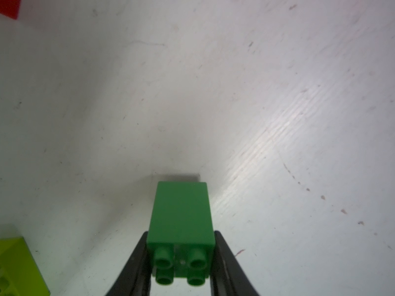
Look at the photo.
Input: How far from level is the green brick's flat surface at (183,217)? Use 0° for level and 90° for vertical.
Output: 77°
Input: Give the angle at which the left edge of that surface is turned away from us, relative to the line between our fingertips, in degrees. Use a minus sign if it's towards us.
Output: -2
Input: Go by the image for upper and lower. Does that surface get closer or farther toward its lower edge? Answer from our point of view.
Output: closer
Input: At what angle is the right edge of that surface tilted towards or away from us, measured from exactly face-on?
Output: 2° away
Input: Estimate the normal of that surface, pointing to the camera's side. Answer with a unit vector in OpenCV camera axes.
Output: [0.07, -0.86, -0.51]
